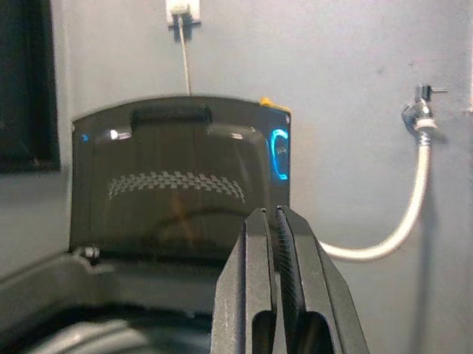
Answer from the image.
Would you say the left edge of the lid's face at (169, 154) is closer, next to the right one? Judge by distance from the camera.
Nope.
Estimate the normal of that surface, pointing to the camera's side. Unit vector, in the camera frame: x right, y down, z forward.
x=-0.20, y=0.15, z=-0.97
